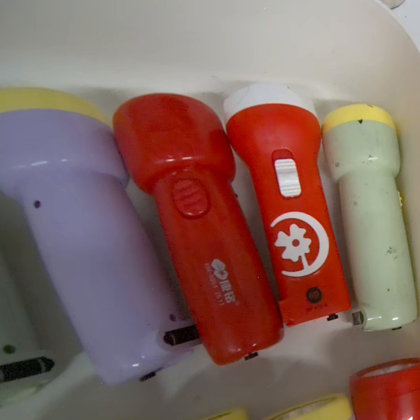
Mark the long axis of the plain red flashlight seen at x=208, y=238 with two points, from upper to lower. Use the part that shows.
x=158, y=93 and x=250, y=357
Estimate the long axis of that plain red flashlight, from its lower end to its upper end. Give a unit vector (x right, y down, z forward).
x=-0.24, y=-0.90, z=0.36
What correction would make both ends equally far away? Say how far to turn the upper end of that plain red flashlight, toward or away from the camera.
turn it toward the camera by 19°
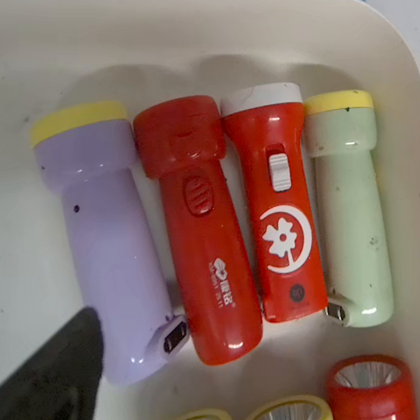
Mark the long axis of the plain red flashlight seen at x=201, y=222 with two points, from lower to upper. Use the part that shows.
x=232, y=361 and x=173, y=99
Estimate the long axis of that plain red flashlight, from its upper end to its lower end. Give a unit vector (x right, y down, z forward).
x=0.26, y=0.96, z=0.03
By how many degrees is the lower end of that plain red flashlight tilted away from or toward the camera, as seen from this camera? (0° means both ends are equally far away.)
away by 3°
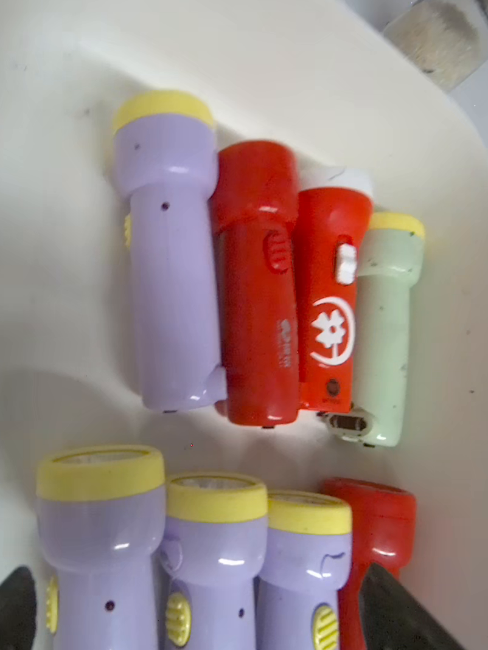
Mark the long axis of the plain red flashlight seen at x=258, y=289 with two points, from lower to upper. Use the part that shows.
x=264, y=427 and x=251, y=141
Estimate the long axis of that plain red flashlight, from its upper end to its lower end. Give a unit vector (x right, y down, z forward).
x=0.05, y=0.99, z=-0.13
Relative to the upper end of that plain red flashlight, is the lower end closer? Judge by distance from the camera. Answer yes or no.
yes
